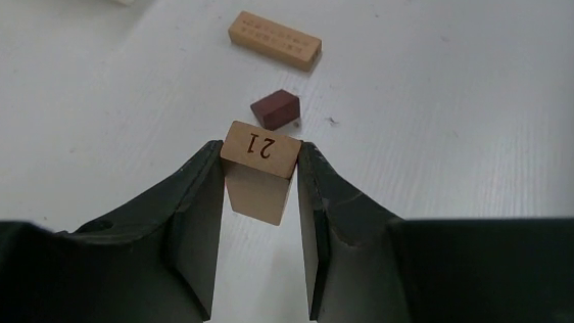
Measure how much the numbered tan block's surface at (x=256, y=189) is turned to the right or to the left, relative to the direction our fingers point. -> To the left by 17°
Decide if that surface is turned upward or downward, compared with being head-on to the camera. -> Downward
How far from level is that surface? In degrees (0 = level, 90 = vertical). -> 87°
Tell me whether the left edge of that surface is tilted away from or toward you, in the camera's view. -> Away from me
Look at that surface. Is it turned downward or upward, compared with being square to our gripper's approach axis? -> Downward
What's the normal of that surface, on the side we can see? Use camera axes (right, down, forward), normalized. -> (-0.28, 0.89, -0.36)
